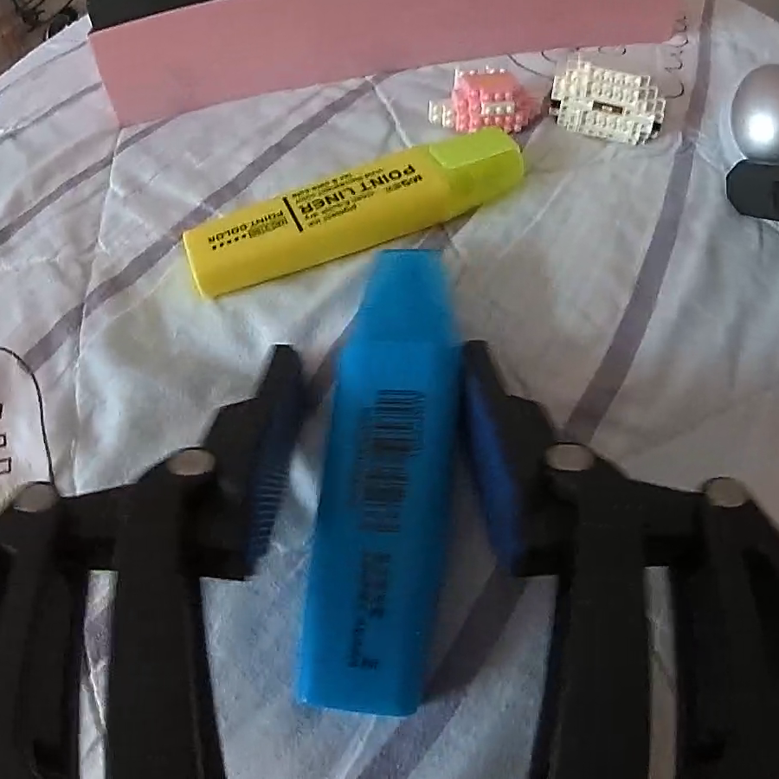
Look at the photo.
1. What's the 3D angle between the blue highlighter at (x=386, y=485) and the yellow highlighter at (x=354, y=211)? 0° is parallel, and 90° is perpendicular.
58 deg
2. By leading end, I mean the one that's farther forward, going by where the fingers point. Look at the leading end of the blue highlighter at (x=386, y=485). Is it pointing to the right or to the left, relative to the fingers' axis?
To the right
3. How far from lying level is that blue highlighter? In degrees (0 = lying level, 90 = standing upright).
6 deg
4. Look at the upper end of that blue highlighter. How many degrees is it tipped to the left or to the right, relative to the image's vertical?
8 deg to the right
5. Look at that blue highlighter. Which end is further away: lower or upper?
The upper end
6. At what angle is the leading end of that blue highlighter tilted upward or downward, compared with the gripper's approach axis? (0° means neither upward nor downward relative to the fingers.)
35 deg upward
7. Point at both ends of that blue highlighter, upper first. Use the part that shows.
(x=415, y=249) and (x=351, y=713)
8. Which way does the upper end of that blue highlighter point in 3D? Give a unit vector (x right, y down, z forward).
[0.12, -0.92, 0.37]
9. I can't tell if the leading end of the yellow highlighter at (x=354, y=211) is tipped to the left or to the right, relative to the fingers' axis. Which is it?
To the right
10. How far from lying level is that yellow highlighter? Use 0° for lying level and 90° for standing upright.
2 deg
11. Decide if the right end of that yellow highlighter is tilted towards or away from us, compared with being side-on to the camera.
Away from us
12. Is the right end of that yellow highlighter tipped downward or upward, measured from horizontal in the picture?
Upward
